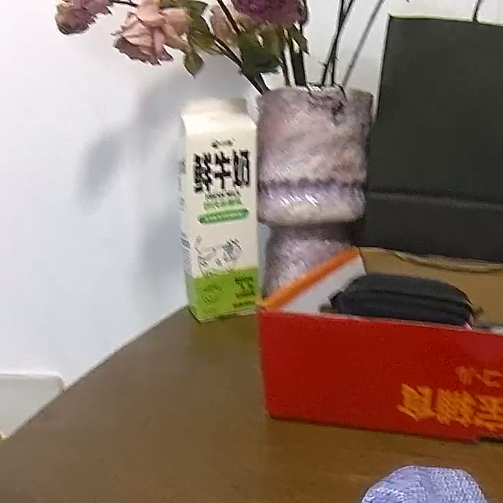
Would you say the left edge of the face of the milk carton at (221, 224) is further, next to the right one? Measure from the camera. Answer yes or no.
no

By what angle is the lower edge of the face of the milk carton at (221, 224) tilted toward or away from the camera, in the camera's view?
away from the camera by 4 degrees

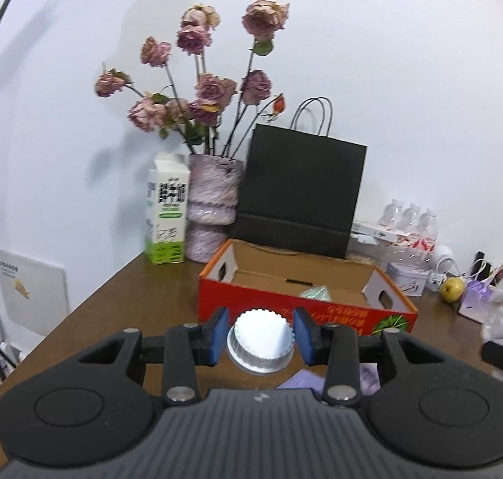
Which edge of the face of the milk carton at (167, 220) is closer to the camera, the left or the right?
the left edge

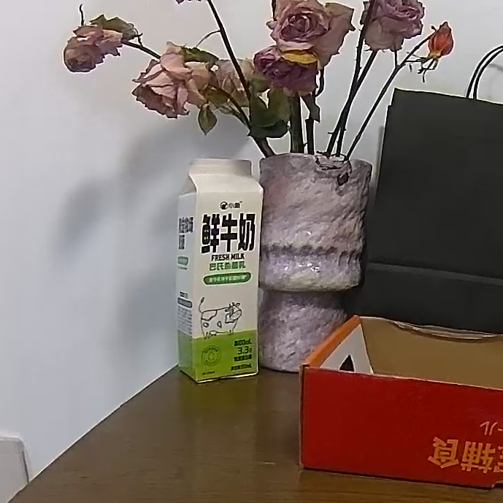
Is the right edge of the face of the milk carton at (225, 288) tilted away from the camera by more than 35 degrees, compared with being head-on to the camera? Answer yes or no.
no

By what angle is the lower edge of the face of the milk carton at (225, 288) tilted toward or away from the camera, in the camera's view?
away from the camera by 6 degrees

